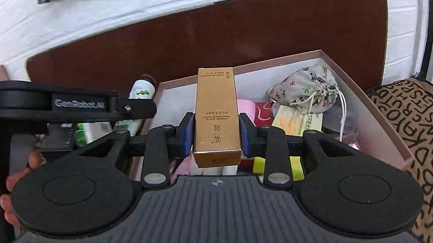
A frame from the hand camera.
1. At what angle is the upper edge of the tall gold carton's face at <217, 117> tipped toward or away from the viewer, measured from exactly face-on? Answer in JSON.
{"direction": "away", "degrees": 37}
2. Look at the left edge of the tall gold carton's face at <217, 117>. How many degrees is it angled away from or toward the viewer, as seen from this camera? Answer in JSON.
{"direction": "away", "degrees": 4}
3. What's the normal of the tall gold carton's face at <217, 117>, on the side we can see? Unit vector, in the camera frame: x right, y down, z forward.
(-0.05, -0.59, -0.80)
